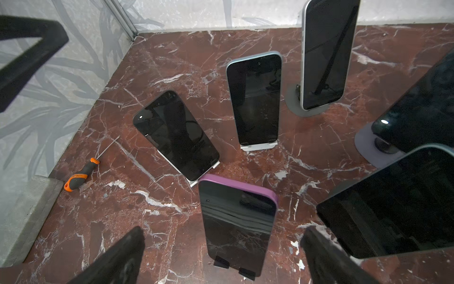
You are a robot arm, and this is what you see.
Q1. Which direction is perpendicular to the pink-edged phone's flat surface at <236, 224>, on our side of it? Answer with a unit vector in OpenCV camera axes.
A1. [-0.29, 0.52, -0.80]

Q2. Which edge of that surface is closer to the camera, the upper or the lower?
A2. upper

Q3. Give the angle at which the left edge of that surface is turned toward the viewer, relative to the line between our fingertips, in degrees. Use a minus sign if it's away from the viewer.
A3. -18

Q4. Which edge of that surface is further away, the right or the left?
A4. left

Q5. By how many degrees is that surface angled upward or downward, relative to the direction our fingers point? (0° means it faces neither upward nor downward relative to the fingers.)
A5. 7° down

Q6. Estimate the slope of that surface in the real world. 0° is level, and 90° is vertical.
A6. 56°

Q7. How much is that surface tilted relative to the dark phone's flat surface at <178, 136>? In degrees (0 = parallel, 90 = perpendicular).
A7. 43°

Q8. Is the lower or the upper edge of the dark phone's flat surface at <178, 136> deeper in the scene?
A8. lower

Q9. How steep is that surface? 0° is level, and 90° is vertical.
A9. 63°

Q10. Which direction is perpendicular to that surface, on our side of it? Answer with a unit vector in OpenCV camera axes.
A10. [0.45, 0.42, -0.79]

